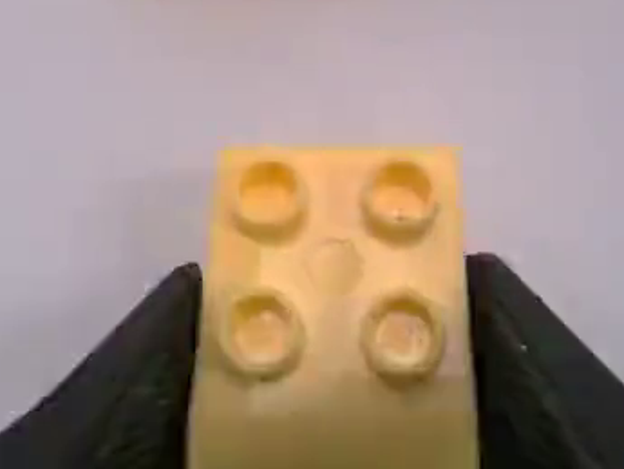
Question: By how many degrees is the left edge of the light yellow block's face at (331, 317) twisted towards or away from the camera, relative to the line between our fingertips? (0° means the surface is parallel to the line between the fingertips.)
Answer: away from the camera by 1°

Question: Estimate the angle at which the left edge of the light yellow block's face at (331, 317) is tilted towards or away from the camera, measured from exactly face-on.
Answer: away from the camera by 1°

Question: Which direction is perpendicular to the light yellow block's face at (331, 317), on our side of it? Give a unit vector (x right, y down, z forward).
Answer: (-0.05, -0.23, -0.97)

